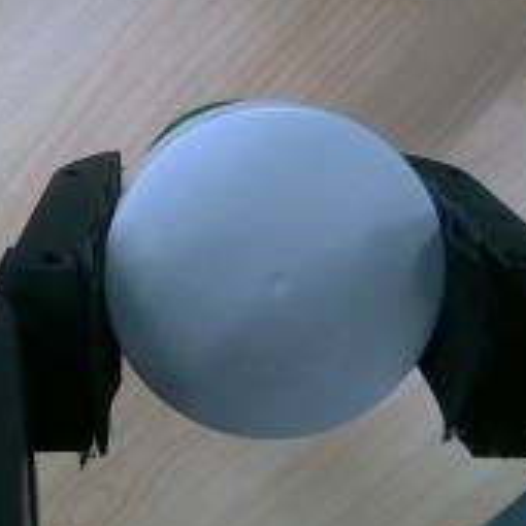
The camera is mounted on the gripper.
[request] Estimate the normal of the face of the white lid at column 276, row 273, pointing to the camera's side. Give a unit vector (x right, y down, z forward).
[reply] (0.12, 0.22, -0.97)
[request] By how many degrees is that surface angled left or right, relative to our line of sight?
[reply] Right by 8°
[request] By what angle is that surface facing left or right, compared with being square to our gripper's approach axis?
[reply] Right by 1°
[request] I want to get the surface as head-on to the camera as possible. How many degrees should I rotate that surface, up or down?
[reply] Turn it up by 14°
